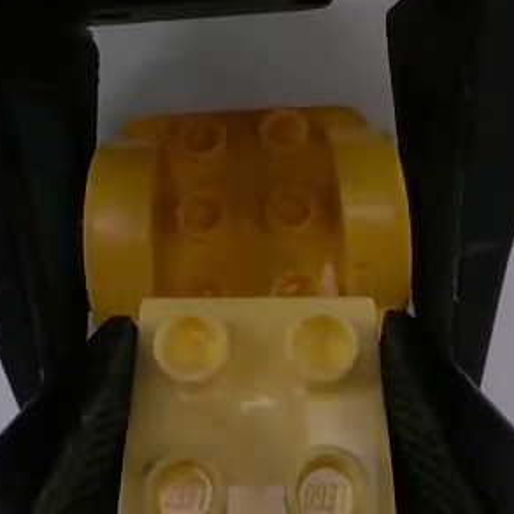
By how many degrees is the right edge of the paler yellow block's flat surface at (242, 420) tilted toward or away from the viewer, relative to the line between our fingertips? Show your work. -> Normal (right, down, forward): (0.01, -0.31, -0.95)
Line between the fingertips: (1.00, -0.01, -0.01)
Result: 1 degree away from the viewer
